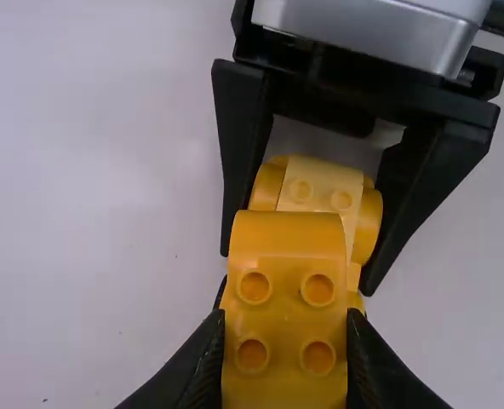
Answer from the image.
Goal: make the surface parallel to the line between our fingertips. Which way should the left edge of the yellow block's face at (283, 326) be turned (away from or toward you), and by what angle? Turn it toward me by 2°
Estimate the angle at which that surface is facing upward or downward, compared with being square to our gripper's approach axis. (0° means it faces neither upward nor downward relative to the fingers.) Upward by 38°
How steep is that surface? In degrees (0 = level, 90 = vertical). 7°
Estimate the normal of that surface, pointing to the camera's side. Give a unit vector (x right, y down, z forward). [-0.13, -0.22, -0.97]
